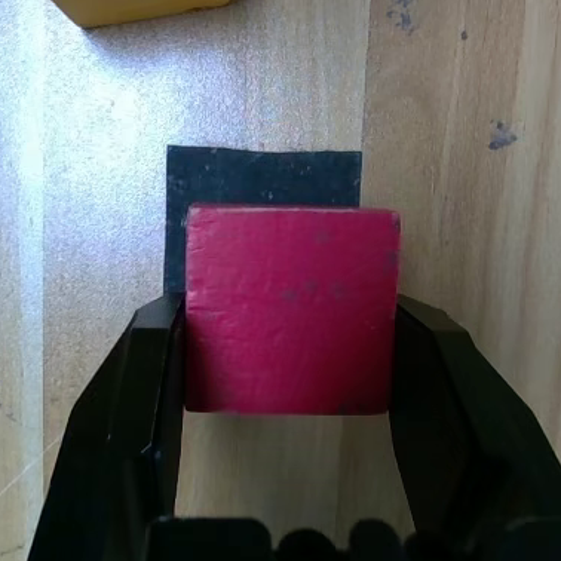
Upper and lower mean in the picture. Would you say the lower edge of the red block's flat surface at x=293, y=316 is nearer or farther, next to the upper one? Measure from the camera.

Farther

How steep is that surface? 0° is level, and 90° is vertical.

1 degree

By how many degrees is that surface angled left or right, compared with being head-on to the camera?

6 degrees right

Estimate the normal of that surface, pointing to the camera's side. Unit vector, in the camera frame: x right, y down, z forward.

x=0.08, y=0.09, z=-0.99

